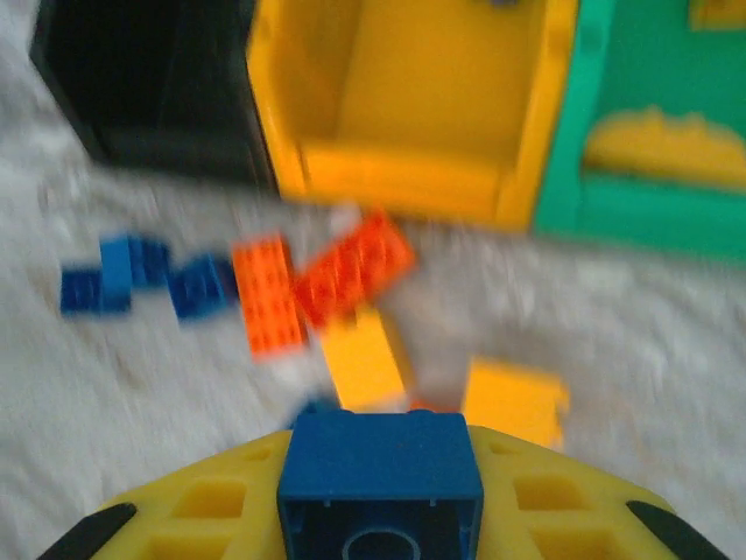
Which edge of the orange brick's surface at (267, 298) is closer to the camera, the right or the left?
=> Right
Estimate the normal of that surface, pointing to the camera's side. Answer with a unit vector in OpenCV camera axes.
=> x=-0.26, y=-0.06, z=-0.96
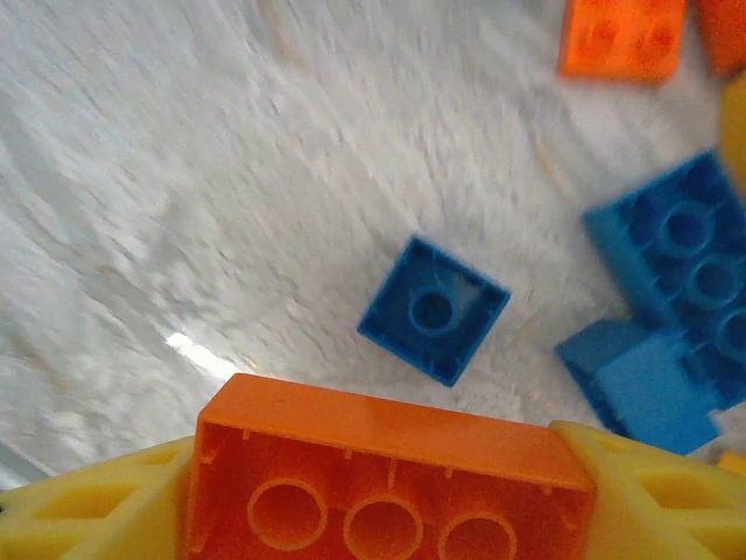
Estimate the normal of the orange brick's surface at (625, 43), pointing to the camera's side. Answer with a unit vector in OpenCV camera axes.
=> x=-0.11, y=0.06, z=-0.99
